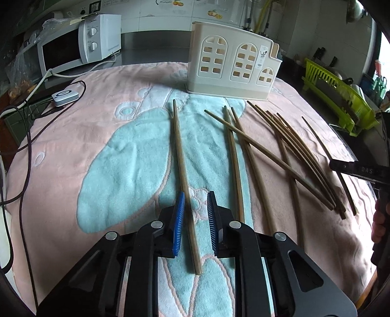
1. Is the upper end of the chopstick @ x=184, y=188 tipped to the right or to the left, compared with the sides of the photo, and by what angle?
8 degrees to the left
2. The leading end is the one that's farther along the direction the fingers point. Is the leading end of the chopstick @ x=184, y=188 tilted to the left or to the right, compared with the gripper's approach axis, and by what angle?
12 degrees to the left
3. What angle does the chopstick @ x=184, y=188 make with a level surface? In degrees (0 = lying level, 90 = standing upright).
1 degree
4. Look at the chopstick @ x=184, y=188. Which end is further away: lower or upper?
the upper end
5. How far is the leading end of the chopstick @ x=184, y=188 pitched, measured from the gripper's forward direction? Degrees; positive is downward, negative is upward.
-37
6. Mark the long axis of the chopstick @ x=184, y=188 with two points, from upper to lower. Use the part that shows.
x=173, y=99 and x=199, y=274
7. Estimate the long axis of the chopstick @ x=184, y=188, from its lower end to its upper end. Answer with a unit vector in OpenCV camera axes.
x=-0.16, y=-0.79, z=0.59
